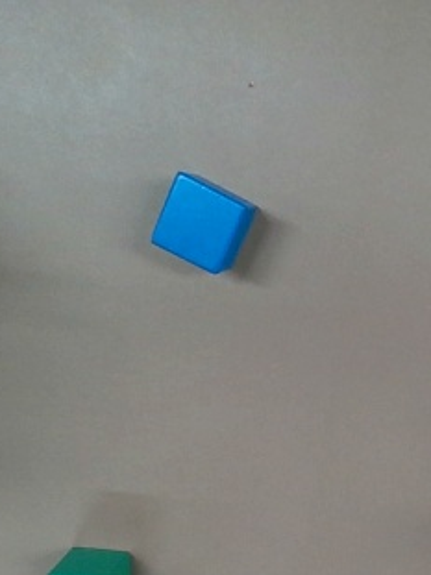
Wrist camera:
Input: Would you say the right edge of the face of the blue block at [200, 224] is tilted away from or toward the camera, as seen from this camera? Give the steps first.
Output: Normal (right, down, forward): [-0.14, 0.11, -0.98]
Result: Toward the camera.
